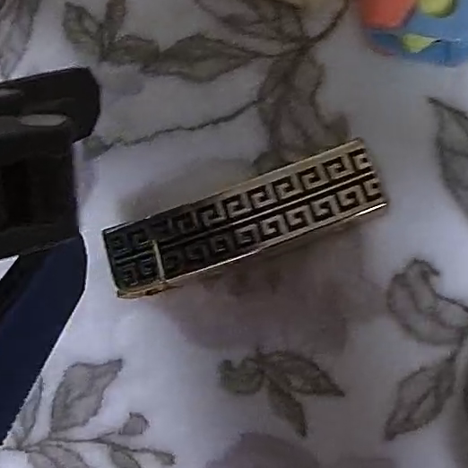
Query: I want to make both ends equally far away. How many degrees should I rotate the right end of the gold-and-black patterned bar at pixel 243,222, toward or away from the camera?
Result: turn it away from the camera by 10 degrees
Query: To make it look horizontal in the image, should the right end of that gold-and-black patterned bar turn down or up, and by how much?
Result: turn it down by 22 degrees
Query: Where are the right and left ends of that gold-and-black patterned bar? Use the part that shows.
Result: 376,167 and 108,272
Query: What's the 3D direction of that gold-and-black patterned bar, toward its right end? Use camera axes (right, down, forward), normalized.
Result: [0.91, -0.36, -0.19]
